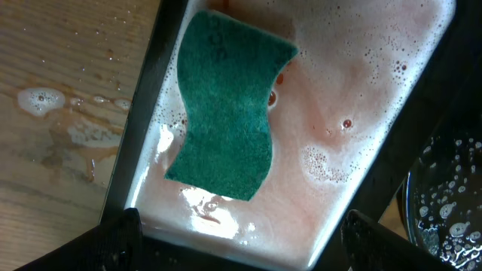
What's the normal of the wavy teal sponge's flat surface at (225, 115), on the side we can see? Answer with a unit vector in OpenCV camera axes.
[-0.03, 0.30, -0.95]

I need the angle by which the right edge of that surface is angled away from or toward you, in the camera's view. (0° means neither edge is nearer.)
Toward by 5°

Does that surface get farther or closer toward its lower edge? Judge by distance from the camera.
Farther

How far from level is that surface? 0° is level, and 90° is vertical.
3°

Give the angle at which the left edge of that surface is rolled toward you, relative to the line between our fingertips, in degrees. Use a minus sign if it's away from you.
-1

